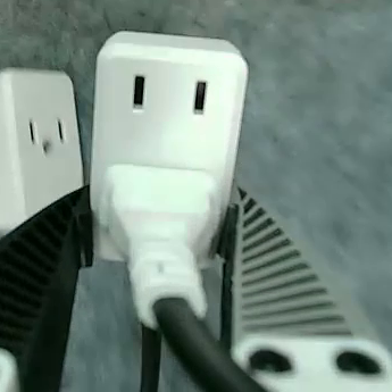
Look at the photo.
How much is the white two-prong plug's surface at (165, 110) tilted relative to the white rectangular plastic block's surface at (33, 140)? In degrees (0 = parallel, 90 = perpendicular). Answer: 64°
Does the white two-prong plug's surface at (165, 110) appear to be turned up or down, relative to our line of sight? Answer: down
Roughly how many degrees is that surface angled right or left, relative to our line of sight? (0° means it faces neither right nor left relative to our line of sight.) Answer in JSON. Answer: {"direction": "left", "degrees": 5}
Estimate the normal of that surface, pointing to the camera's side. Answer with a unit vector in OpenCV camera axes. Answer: (-0.03, 0.46, -0.89)
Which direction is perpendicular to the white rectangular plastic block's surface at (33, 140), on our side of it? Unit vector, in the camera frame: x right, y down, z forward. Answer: (0.85, 0.00, -0.52)
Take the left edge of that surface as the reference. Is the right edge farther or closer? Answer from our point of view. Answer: farther
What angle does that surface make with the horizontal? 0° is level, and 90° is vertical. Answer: 82°
